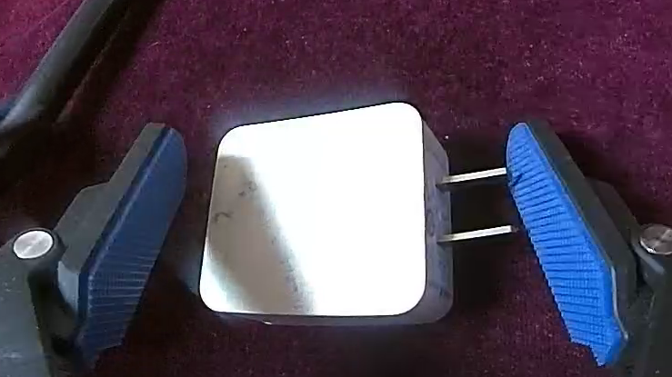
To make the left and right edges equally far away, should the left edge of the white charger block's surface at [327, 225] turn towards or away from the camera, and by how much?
Turn it 24° towards the camera.

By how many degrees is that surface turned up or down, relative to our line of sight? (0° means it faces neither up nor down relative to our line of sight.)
12° up.

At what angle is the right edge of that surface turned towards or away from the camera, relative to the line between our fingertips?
23° towards.

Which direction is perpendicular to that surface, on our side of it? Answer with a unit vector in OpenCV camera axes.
[-0.39, -0.25, -0.88]

